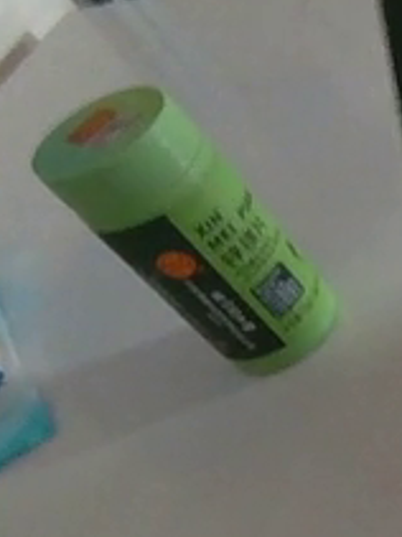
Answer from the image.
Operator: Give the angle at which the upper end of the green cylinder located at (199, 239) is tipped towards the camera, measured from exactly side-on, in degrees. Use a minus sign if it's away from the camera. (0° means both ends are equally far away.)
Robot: 27
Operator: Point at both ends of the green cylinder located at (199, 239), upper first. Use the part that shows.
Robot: (78, 110) and (307, 354)
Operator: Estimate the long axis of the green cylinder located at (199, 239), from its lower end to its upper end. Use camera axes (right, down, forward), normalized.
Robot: [-0.57, -0.68, -0.46]
